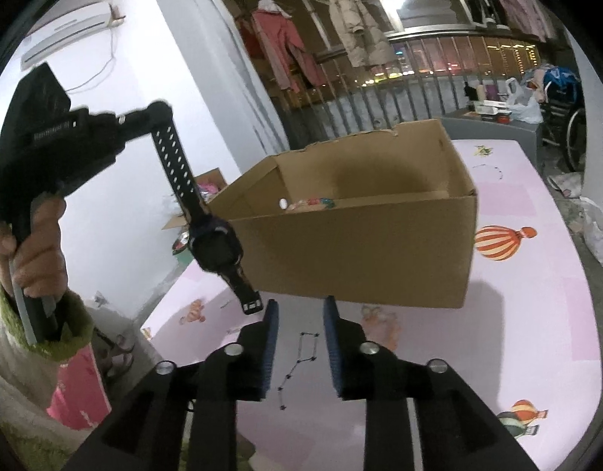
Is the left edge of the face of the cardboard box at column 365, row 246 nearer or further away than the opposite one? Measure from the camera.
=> Further away
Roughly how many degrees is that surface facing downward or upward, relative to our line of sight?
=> 45° down
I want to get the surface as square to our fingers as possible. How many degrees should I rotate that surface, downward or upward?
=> Turn it 35° up
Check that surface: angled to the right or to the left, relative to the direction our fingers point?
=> Left
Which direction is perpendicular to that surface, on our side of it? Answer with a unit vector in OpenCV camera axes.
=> x=-0.39, y=0.67, z=-0.64
